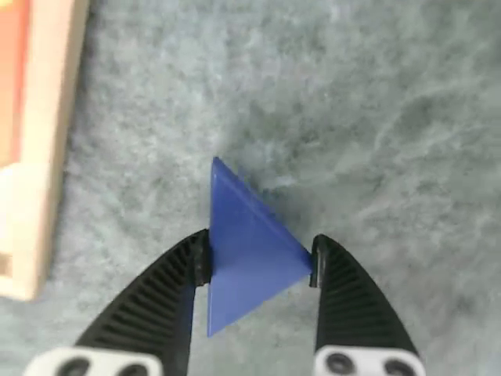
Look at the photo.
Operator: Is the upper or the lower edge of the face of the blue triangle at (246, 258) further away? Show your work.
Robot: Normal (right, down, forward): (-0.03, 0.44, -0.90)
Result: The lower edge.
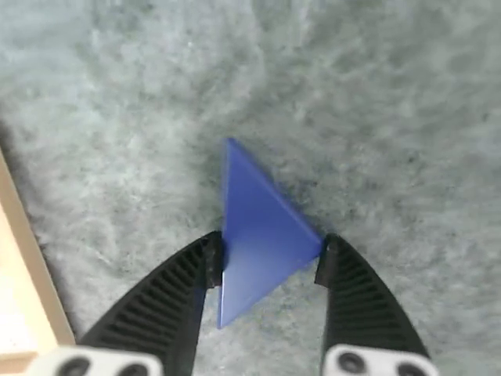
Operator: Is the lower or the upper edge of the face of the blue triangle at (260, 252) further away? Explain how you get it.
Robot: Normal (right, down, forward): (-0.08, 0.25, -0.96)
Result: The lower edge.
